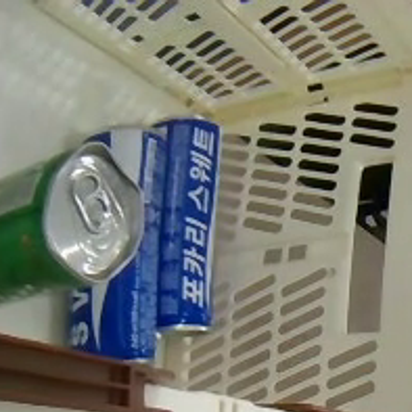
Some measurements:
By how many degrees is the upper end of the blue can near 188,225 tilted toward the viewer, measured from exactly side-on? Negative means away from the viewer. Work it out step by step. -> Ends: upper 197,117; lower 184,334
Axis, lower to upper (right, down, forward): (0.03, -0.97, 0.23)
Result: -12
